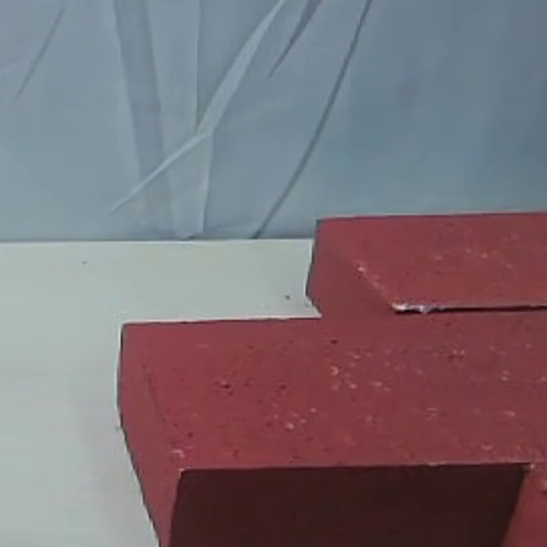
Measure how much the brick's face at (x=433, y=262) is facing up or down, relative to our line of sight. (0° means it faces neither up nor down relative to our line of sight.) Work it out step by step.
Normal (right, down, forward): (0.09, -0.91, -0.40)
Result: 67 degrees up
